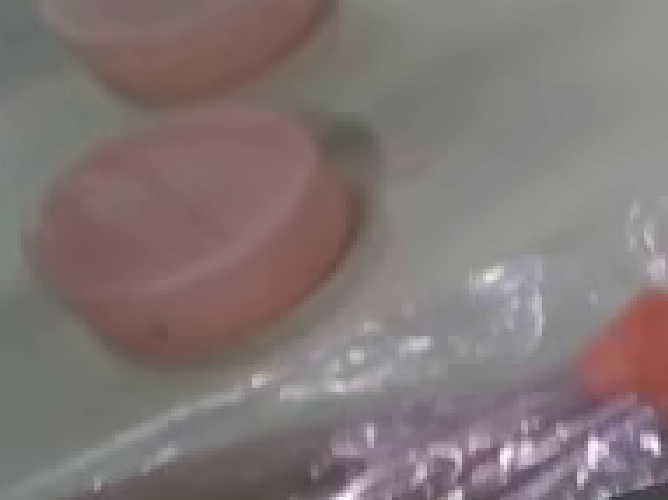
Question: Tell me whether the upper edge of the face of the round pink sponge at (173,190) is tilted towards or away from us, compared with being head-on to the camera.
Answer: Away.

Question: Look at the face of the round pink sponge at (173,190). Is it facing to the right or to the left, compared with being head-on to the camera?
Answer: Left.

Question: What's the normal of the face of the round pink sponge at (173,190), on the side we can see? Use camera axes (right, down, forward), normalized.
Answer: (-0.40, -0.70, -0.59)

